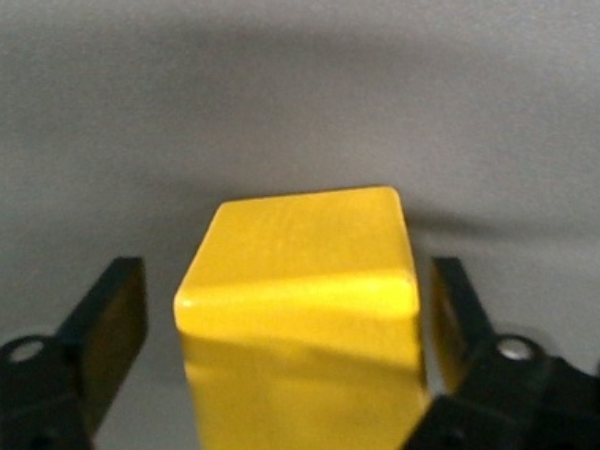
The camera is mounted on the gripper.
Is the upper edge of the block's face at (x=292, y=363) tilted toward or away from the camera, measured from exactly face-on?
Toward the camera

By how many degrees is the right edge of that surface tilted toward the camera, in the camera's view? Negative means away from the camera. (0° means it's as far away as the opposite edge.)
2

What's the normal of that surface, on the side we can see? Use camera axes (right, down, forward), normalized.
[-0.02, 0.39, -0.92]

